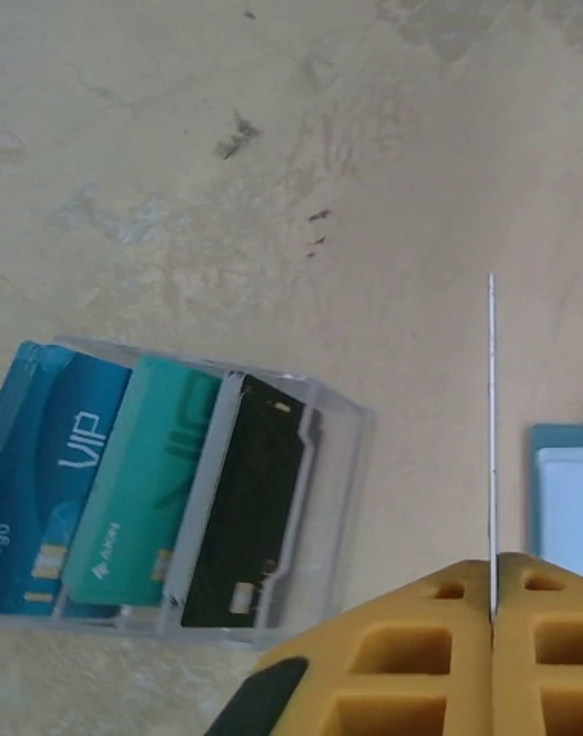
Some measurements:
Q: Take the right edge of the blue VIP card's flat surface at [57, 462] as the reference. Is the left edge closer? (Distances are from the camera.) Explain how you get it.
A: Normal (right, down, forward): (0.46, -0.18, -0.87)
Result: yep
